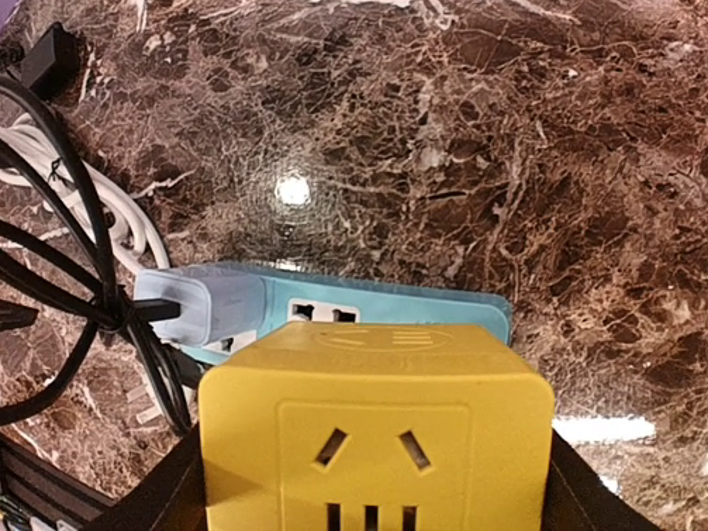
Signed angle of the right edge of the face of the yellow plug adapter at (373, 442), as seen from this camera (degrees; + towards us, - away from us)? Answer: 2
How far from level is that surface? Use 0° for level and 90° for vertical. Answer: 17 deg
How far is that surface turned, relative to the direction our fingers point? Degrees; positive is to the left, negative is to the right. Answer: 2
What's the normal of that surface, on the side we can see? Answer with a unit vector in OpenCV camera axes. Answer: x=-0.08, y=0.00, z=-1.00
